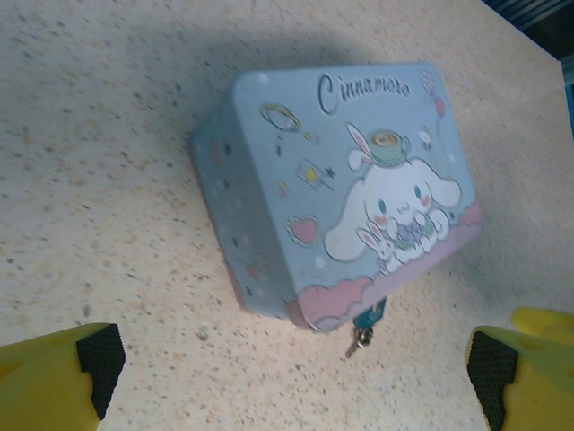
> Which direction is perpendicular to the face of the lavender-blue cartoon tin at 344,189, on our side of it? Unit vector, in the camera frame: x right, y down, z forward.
[0.54, -0.14, -0.83]
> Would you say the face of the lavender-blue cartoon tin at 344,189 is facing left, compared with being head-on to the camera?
No
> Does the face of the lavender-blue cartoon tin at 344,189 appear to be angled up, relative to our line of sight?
Yes
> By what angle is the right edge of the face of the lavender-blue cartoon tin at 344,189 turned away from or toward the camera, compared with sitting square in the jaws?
Away by 34°
